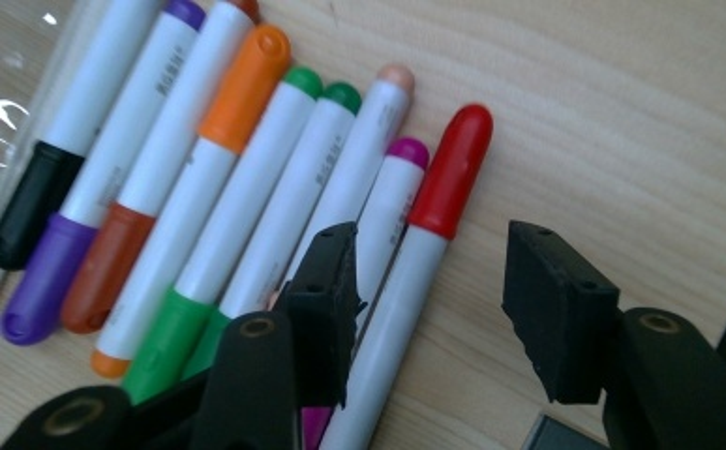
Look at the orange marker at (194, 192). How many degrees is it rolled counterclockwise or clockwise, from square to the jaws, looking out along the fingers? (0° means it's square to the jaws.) Clockwise by 26°.
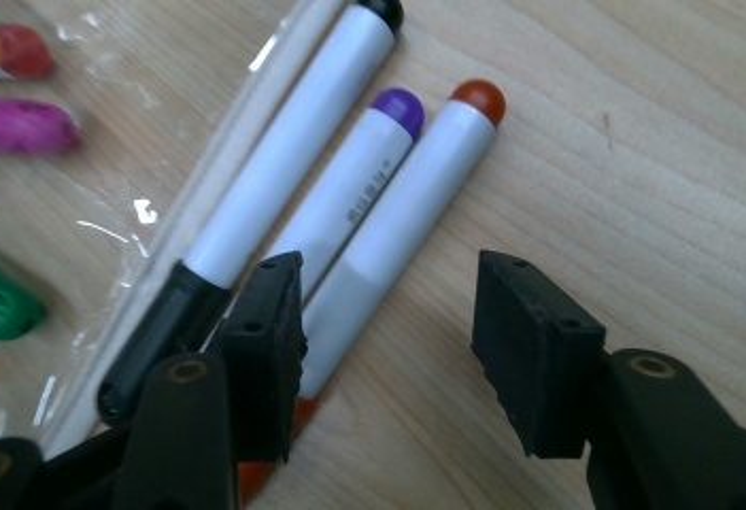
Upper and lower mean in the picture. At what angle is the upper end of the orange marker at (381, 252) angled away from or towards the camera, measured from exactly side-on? Away by 3°.
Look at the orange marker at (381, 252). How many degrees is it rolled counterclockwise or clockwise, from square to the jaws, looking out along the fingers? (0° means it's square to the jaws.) Clockwise by 33°.
